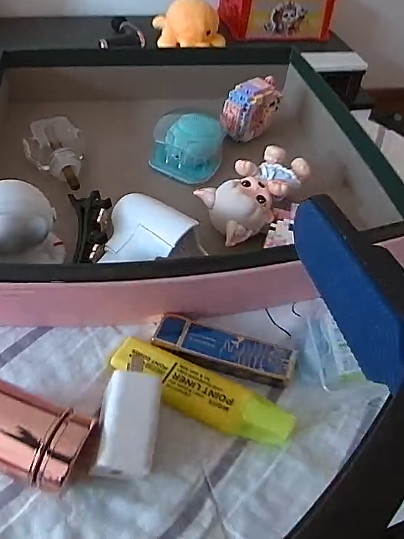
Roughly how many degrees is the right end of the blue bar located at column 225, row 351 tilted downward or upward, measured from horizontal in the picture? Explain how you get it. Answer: Ends: right column 293, row 372; left column 157, row 326
Result: Down by 19 degrees.
